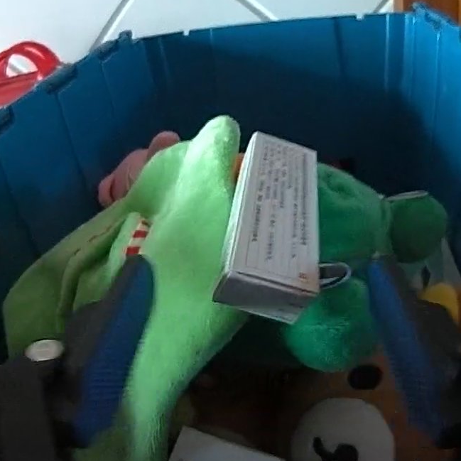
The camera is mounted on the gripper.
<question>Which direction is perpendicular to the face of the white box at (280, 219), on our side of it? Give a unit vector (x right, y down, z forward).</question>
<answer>(0.27, -0.66, -0.70)</answer>
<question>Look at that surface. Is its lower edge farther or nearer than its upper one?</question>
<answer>Nearer</answer>
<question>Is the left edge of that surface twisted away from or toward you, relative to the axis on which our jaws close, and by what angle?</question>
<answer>18 deg toward</answer>
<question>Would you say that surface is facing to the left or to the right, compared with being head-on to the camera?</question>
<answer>Right</answer>
